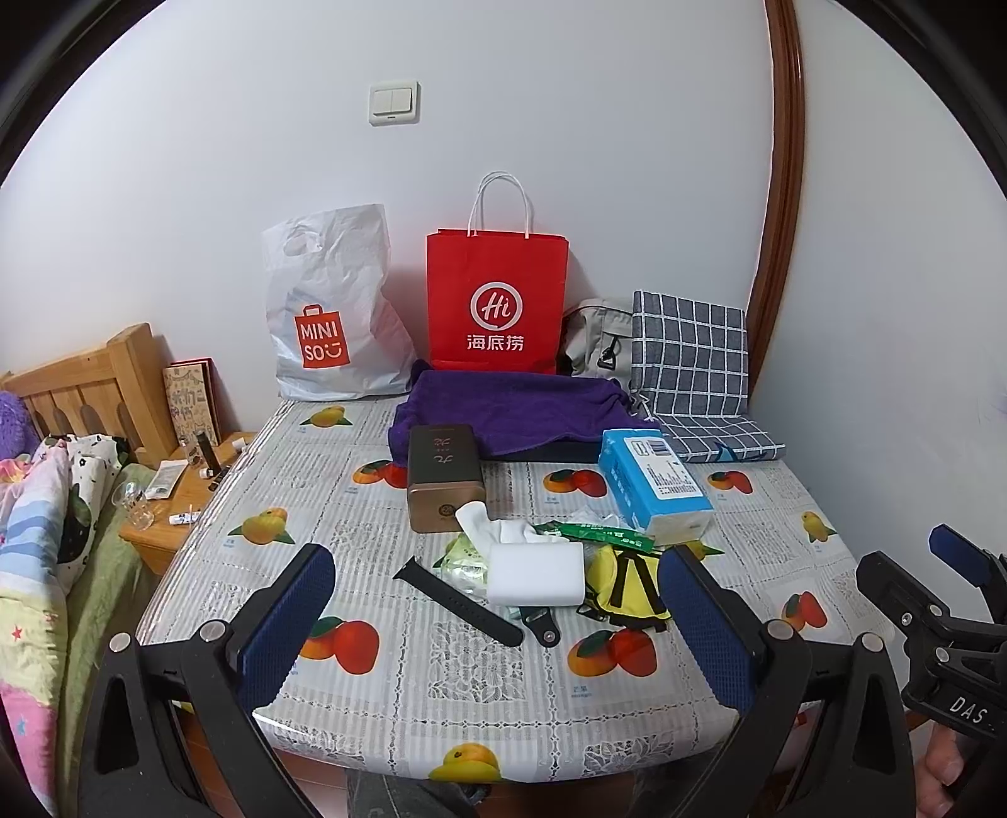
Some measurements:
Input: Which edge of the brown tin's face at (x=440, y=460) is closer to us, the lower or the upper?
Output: lower
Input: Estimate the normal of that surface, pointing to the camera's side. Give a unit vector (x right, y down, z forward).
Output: (0.05, -0.86, -0.50)
